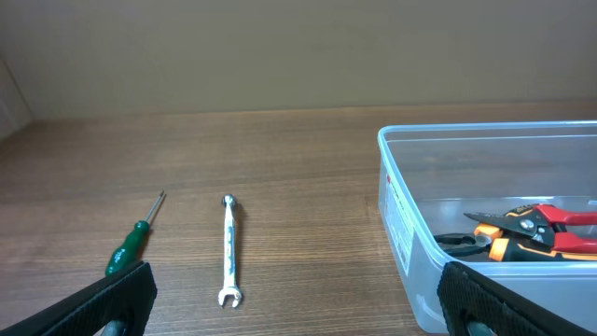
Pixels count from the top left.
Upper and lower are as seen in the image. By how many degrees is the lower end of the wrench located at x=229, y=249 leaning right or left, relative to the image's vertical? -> 0°
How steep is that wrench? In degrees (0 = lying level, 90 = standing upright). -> 10°
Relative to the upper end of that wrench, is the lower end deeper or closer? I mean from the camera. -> closer
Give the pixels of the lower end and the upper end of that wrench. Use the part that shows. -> x=229, y=308 and x=229, y=194
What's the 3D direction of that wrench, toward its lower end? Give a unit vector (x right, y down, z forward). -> [0.16, 0.68, -0.71]
